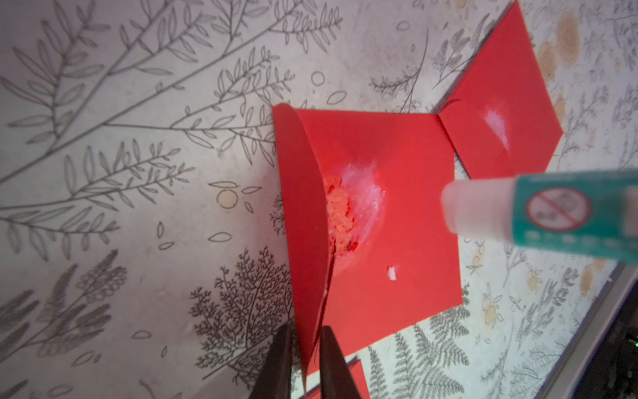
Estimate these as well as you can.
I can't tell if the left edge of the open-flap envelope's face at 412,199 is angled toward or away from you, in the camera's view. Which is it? Toward.
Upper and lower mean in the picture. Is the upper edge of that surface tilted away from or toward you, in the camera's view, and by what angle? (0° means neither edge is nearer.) Toward by 3 degrees.
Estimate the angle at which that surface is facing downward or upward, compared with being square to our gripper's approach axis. Up by 23 degrees.
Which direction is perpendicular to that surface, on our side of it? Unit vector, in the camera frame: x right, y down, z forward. [0.43, 0.04, -0.90]
